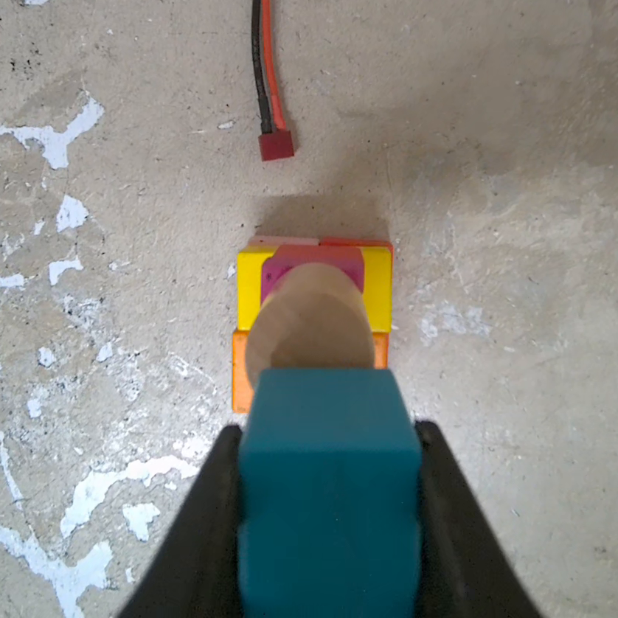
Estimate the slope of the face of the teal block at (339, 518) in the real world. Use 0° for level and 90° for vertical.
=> 7 deg
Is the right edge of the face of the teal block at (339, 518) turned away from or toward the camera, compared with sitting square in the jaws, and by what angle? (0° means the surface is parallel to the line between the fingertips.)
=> away from the camera by 1 deg
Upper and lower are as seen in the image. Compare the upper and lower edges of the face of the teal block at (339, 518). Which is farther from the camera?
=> the lower edge
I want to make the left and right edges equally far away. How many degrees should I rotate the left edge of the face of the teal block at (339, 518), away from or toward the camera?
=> turn it away from the camera by 4 deg
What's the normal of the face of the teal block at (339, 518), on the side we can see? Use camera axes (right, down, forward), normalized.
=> (0.01, 0.15, -0.99)
